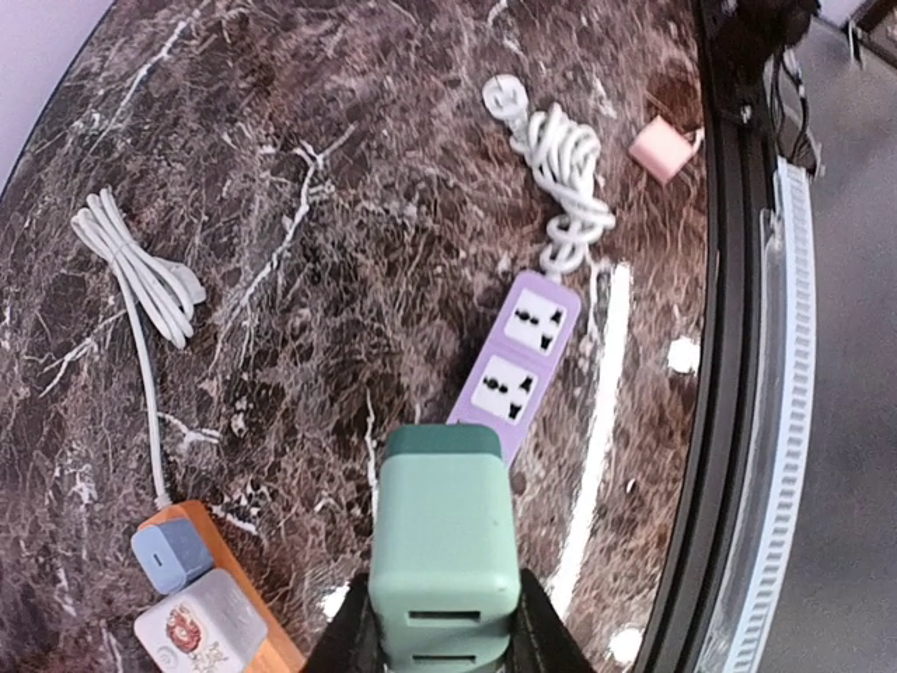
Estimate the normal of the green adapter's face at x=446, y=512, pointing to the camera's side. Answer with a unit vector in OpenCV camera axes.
[0.01, -0.87, -0.49]
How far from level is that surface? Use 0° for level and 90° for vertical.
49°
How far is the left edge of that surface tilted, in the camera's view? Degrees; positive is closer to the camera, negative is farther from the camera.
1
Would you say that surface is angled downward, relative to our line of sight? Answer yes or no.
No
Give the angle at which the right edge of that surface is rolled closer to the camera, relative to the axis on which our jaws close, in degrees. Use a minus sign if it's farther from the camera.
-1
